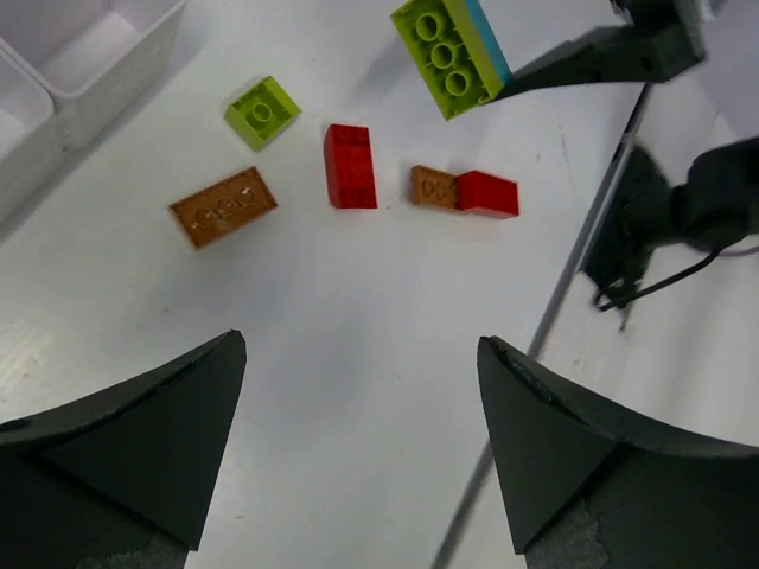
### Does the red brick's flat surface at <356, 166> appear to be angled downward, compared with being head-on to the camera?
no

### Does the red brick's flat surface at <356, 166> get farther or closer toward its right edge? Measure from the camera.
farther

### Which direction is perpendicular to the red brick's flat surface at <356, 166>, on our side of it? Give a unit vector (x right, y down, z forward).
(0.47, -0.08, -0.88)

